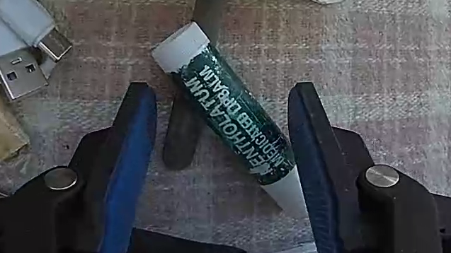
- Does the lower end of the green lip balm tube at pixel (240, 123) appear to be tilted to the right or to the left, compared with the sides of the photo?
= Right
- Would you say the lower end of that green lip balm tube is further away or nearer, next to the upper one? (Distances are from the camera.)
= Further away
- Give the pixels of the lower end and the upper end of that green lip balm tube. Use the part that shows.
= (308, 212) and (174, 32)
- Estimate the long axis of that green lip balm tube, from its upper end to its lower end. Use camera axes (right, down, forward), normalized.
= [0.56, 0.75, 0.35]
